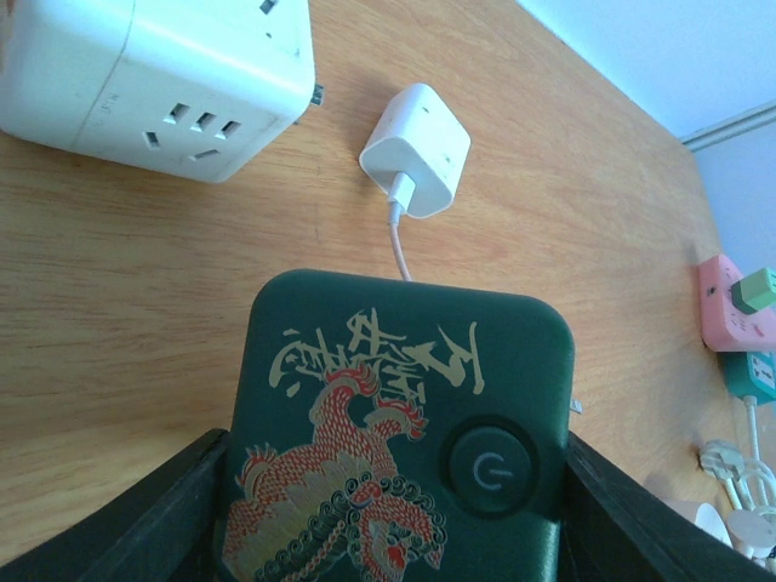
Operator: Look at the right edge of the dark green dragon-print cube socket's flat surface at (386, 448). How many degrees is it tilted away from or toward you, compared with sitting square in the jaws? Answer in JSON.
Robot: {"direction": "toward", "degrees": 4}
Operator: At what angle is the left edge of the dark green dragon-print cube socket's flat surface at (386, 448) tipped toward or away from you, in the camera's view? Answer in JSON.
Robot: {"direction": "away", "degrees": 4}
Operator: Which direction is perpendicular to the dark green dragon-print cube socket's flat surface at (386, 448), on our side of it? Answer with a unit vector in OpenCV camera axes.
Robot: x=-0.07, y=-0.17, z=-0.98
